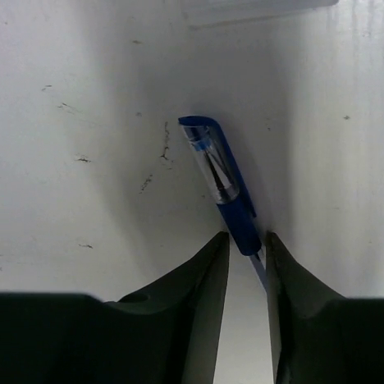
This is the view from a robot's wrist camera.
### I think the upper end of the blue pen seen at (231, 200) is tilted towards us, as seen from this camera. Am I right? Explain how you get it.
Ends: upper (193, 112); lower (268, 286)
Axis, lower to upper (right, down, forward): (-0.39, -0.78, -0.49)
Result: Yep

